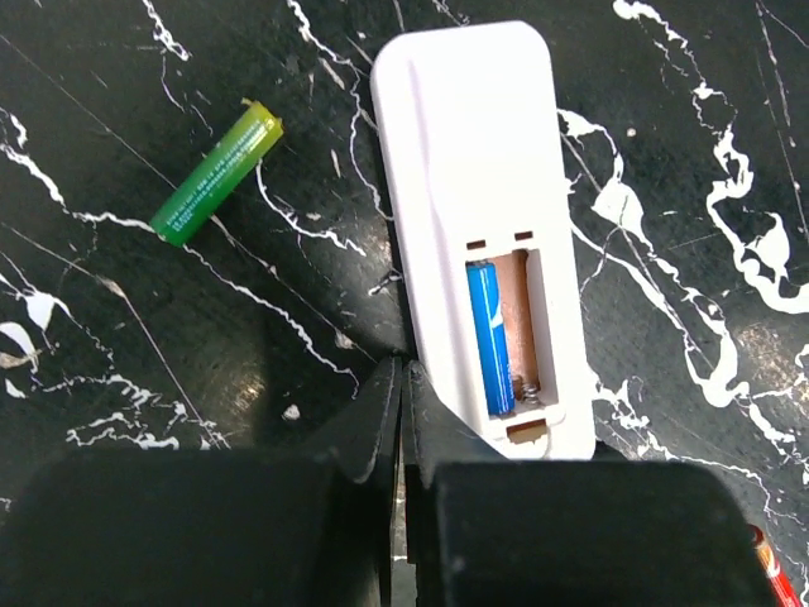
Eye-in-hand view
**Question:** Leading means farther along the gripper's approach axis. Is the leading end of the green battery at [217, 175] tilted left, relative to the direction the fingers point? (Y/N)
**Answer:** N

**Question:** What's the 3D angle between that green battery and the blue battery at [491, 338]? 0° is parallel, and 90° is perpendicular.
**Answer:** 52 degrees

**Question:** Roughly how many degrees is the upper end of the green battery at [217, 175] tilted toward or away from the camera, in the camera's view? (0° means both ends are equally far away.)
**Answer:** 4 degrees toward

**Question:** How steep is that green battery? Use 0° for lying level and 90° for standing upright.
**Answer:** 2 degrees

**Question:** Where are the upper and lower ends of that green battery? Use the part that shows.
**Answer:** [272, 113] and [162, 238]

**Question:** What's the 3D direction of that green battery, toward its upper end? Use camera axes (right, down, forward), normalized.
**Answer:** x=0.67, y=-0.74, z=-0.02

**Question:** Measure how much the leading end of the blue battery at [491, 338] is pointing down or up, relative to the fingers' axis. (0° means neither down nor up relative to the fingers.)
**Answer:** 49 degrees up

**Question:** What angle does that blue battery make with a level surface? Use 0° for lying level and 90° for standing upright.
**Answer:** 2 degrees

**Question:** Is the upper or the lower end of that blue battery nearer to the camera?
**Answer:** upper

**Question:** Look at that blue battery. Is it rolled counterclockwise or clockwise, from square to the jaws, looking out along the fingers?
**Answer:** counterclockwise

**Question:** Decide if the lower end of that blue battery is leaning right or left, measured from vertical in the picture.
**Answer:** right

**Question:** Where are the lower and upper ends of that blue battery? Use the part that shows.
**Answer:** [502, 414] and [479, 263]

